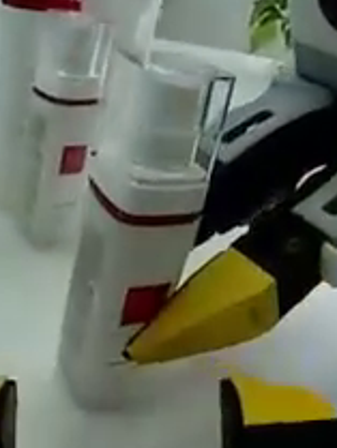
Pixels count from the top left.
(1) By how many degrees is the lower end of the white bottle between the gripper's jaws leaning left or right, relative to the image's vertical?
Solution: 18 degrees left
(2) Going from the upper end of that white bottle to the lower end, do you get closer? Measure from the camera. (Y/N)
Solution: N
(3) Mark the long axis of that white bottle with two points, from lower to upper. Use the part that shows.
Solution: (x=76, y=404) and (x=187, y=62)
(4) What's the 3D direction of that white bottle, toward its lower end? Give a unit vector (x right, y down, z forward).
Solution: (-0.30, 0.85, 0.43)
